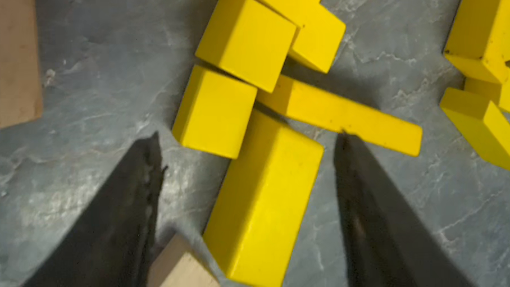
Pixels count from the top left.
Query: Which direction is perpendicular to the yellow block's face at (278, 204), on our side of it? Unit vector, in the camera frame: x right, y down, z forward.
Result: (0.45, 0.30, -0.84)
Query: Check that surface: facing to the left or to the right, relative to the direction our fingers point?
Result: to the right
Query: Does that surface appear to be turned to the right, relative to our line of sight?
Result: yes
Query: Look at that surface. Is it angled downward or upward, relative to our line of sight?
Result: downward
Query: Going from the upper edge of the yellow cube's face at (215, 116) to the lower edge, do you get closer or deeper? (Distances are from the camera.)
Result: deeper
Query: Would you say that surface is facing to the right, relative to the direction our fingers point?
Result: yes
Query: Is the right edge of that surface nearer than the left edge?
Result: no
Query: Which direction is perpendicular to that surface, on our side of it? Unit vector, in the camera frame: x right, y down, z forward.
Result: (0.43, 0.32, -0.84)
